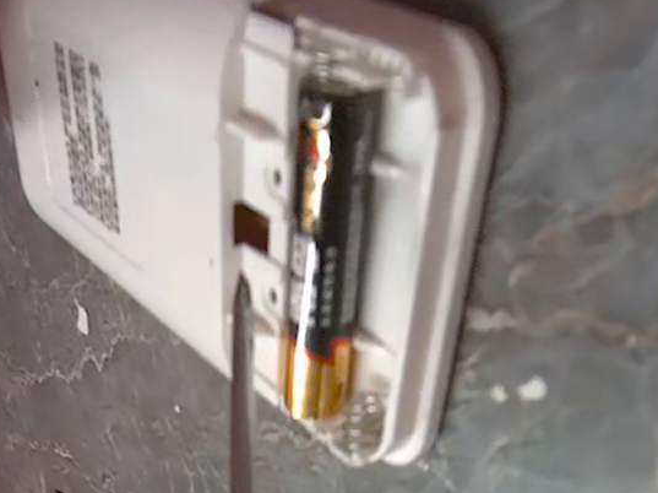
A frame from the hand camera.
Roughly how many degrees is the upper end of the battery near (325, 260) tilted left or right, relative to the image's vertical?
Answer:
Right by 4 deg
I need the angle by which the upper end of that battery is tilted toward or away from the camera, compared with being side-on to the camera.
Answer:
Toward by 21 deg
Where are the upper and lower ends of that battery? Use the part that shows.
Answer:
(336, 71) and (315, 422)
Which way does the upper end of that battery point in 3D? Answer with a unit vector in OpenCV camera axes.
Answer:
x=0.05, y=-0.94, z=-0.34
